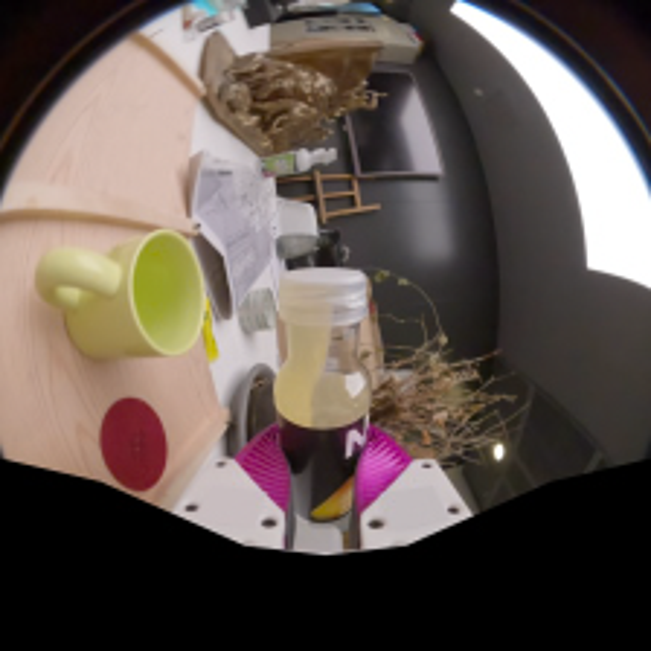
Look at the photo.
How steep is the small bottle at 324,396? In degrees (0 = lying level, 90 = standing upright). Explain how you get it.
Ends: upper 325,268; lower 323,521
Axis, lower to upper (right, down, forward): (0.01, -0.98, -0.21)
Up: (0.99, -0.11, -0.07)
Result: 8 degrees
